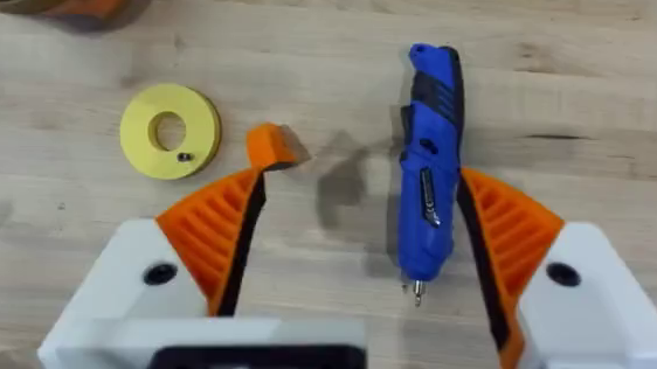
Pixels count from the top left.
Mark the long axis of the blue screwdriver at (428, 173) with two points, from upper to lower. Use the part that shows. (440, 44) and (416, 305)
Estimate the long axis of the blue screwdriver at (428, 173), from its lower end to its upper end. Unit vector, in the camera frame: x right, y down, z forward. (0.10, -0.99, -0.04)
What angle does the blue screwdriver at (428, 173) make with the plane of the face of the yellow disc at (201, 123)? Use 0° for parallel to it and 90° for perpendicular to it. 2°
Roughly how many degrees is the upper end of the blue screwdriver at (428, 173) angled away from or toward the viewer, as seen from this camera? 0°
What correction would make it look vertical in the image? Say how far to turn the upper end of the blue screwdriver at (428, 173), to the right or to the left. turn it 5° to the left
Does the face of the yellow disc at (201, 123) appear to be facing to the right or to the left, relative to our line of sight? to the left
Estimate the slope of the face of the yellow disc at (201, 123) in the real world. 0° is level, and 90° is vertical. 1°
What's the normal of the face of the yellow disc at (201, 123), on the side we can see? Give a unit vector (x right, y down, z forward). (-0.10, 0.07, -0.99)
